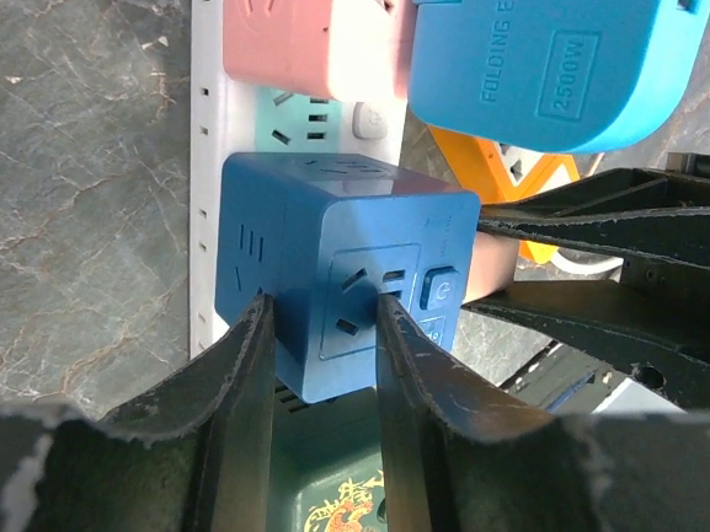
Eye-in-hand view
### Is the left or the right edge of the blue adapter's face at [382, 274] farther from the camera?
Right.

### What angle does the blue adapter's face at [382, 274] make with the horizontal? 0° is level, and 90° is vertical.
3 deg.

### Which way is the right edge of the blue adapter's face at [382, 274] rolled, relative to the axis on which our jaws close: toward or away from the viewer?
Away.

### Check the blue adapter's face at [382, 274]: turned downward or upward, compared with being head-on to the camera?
Down.

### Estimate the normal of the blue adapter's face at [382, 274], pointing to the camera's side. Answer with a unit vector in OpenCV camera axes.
x=0.56, y=0.33, z=-0.76

